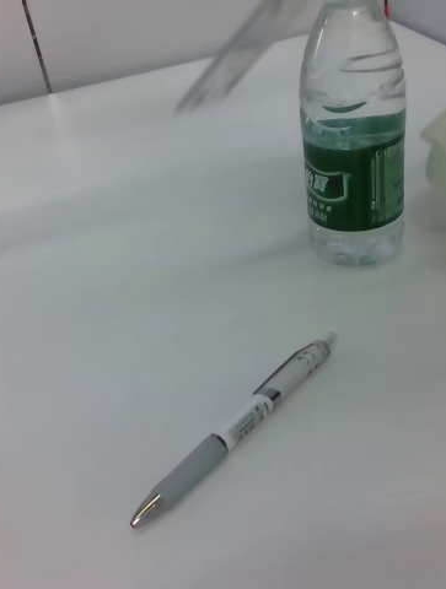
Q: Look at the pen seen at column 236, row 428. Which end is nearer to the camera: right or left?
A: the left end
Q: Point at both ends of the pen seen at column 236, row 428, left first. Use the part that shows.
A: column 133, row 528 and column 334, row 334
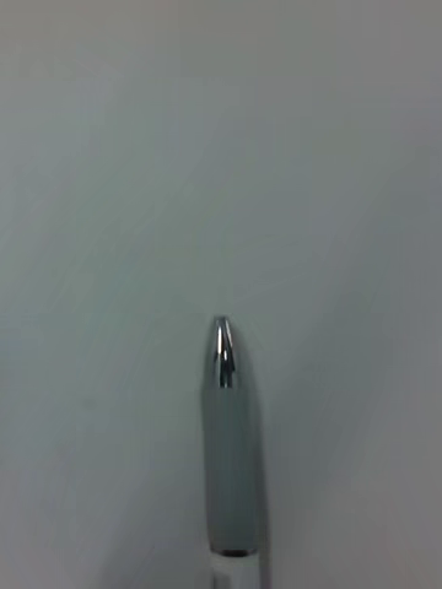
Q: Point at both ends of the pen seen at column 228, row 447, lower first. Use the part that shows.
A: column 238, row 588 and column 219, row 317
